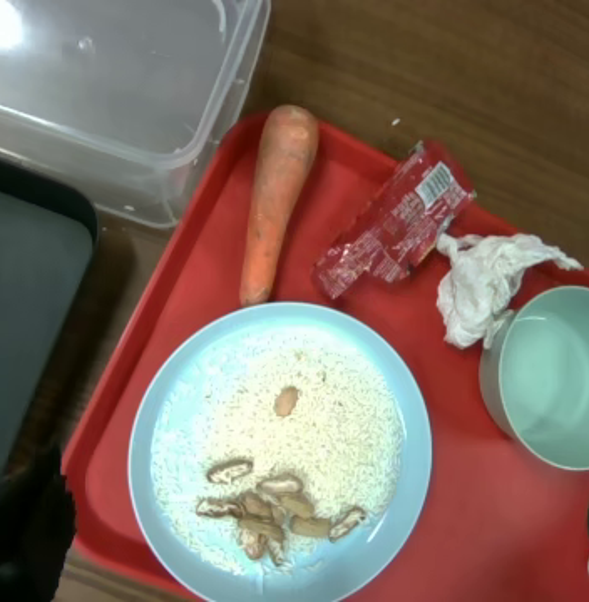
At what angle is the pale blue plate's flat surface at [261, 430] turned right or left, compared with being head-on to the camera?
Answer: right by 8°
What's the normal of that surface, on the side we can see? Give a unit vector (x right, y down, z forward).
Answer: x=0.19, y=-0.11, z=-0.98
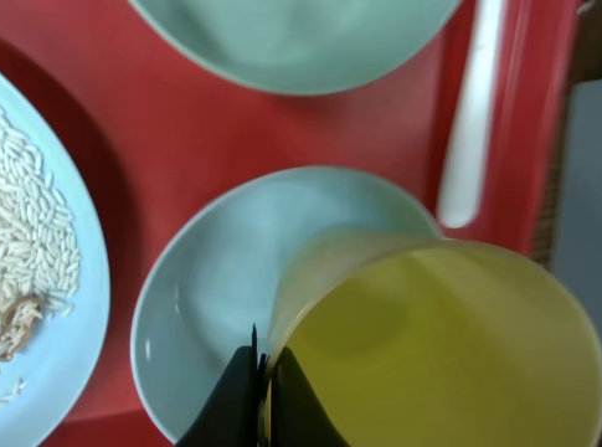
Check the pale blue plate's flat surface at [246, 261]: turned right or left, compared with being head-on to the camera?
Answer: right
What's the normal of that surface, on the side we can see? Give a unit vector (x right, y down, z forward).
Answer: x=0.32, y=0.29, z=-0.90
